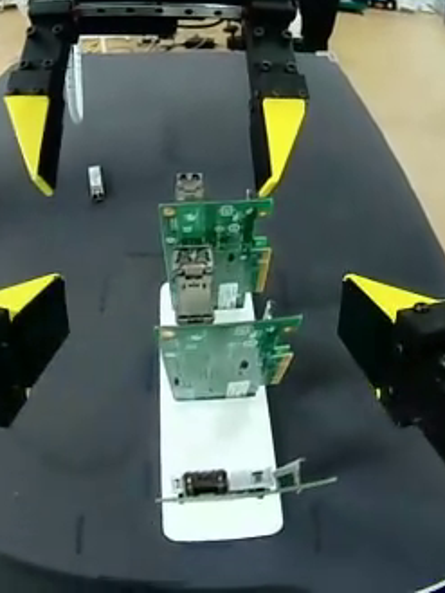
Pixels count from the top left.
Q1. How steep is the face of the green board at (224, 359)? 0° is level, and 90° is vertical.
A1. 89°

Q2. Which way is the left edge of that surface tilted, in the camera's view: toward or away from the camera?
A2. toward the camera

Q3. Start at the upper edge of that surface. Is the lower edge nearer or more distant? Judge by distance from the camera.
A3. more distant

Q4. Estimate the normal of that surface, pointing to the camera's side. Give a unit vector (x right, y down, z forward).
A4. x=0.08, y=0.85, z=-0.52

